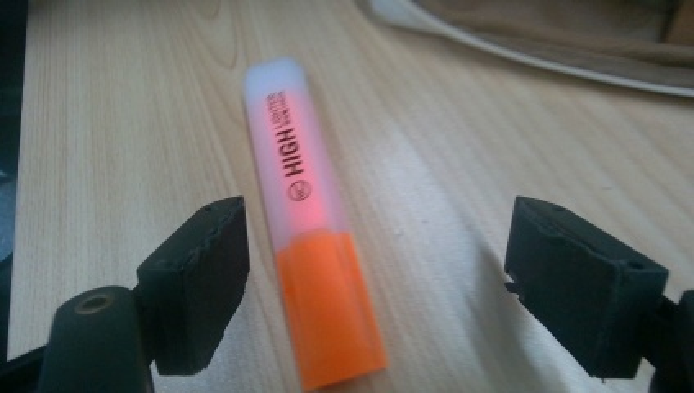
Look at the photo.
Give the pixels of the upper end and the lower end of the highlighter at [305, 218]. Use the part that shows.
[265, 61] and [346, 379]
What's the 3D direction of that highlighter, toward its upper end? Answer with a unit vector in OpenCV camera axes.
[-0.28, -0.87, 0.40]
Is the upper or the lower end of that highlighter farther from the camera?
The upper end.
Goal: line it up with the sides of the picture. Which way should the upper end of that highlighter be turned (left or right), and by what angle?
Turn it right by 14°.
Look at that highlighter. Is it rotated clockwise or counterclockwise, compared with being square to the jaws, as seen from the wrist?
Counterclockwise.
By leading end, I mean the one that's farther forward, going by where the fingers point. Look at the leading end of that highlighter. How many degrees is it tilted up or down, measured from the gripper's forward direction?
Up by 47°.
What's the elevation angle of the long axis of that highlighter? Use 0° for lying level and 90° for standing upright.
3°.
